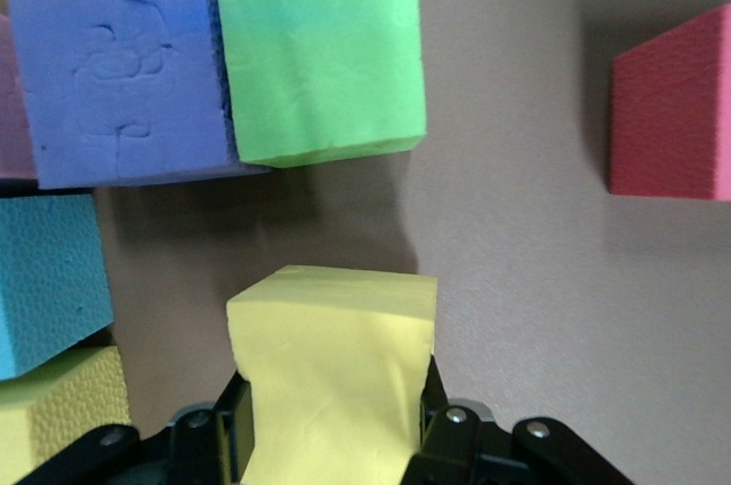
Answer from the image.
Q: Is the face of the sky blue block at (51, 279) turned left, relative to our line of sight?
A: No
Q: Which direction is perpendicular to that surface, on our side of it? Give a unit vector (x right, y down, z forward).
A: (0.99, -0.13, 0.00)
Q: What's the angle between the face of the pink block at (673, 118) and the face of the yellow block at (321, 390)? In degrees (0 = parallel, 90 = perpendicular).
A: 83°
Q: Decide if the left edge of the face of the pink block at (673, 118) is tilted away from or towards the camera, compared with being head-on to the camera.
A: Away
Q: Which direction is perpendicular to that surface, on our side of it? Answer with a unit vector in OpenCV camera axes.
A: (-1.00, 0.01, 0.00)
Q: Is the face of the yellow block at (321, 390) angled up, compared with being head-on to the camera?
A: No
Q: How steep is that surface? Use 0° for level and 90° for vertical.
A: 7°
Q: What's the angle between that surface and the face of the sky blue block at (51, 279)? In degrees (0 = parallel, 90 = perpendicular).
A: 82°
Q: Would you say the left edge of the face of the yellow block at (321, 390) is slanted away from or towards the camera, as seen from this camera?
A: Away
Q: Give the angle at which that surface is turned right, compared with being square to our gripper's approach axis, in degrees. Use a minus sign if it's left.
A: -7
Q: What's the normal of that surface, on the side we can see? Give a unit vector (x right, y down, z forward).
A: (-0.12, 0.15, -0.98)
